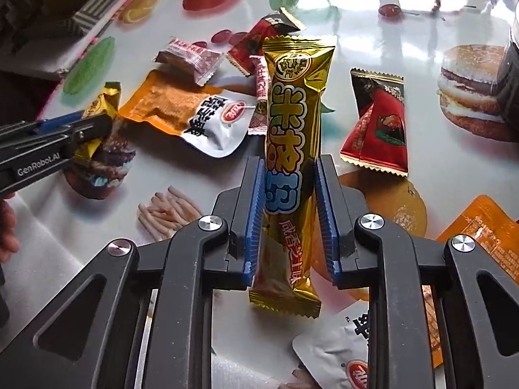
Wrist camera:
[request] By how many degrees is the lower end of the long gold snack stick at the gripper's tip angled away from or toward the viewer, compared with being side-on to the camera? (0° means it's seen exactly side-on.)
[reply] 1° away
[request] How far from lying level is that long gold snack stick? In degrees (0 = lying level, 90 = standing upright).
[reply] 23°
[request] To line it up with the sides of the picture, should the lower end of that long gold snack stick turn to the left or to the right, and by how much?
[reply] turn it 5° right
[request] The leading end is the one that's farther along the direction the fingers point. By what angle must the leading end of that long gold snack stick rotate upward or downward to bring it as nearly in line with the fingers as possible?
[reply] turn it 59° down
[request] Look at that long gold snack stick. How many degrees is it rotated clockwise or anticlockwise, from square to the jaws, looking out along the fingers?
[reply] 5° clockwise
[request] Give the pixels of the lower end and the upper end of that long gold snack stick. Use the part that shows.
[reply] (277, 315) and (301, 36)
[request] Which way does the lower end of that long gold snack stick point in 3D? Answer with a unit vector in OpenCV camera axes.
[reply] [-0.09, 0.99, 0.08]
